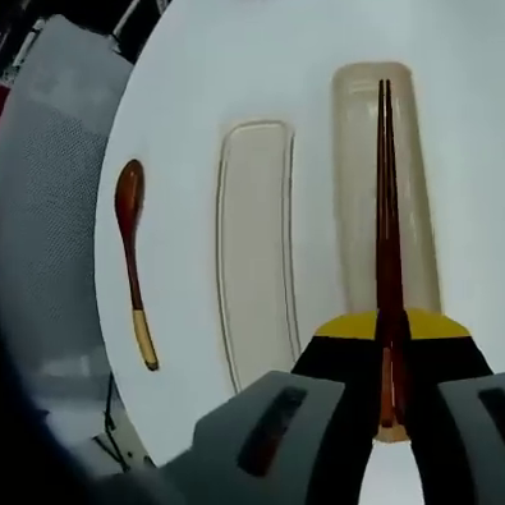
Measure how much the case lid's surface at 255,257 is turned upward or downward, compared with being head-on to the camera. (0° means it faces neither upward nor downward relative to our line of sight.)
0 deg
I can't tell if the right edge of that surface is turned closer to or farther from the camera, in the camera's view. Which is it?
Closer
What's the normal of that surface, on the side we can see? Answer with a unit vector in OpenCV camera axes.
(-0.45, -0.01, -0.90)
